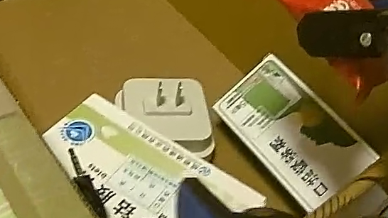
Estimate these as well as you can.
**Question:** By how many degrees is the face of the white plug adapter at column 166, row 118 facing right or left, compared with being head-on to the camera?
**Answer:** right by 14 deg

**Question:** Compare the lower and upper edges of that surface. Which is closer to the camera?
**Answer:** lower

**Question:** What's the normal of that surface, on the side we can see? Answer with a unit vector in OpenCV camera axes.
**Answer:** [0.22, -0.63, -0.74]

